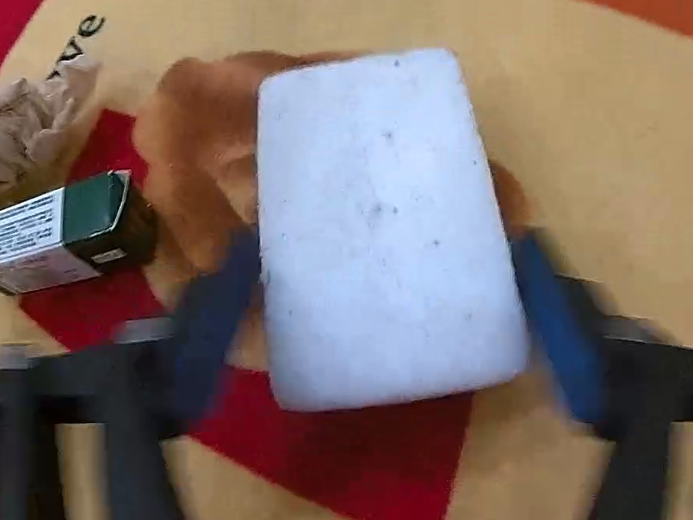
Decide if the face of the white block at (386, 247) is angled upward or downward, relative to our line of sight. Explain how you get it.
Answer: Normal (right, down, forward): [-0.15, -0.21, -0.97]
Result: Up.
